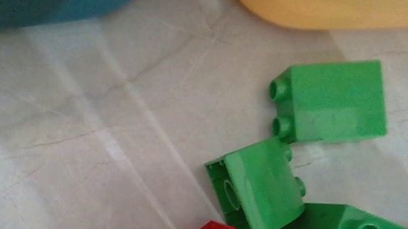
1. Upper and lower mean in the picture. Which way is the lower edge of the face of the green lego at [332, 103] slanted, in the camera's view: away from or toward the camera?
Toward the camera
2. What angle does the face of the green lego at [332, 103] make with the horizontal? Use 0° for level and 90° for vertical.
1 degree
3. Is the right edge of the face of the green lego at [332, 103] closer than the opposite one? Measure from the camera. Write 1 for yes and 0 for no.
0
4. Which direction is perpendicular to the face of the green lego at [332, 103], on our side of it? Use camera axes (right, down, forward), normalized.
[0.20, -0.22, -0.95]
